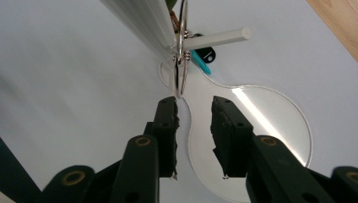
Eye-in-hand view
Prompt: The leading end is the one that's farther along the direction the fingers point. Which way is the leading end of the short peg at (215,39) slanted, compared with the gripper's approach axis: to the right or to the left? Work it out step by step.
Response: Ends: left (182,45); right (251,33)
Axis, right to left (right, down, forward): (-0.81, -0.03, 0.59)
Fingers: (-0.01, -0.31, 0.95)
Result: Left.

